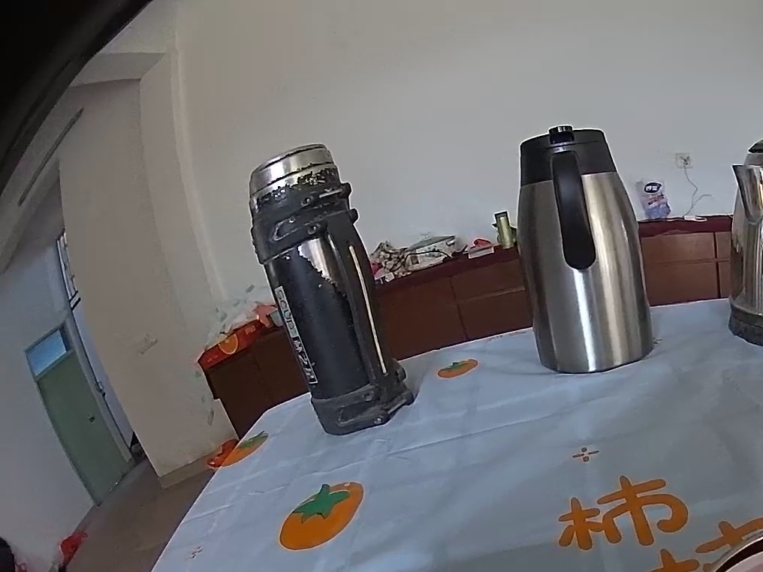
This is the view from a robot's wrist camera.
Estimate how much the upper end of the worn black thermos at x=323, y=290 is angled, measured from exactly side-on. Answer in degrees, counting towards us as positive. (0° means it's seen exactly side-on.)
1

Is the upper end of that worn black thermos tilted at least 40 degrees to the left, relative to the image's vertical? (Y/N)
N

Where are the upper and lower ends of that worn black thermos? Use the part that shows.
x=293, y=149 and x=369, y=430

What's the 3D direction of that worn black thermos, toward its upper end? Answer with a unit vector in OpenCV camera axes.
(-0.29, -0.96, -0.05)

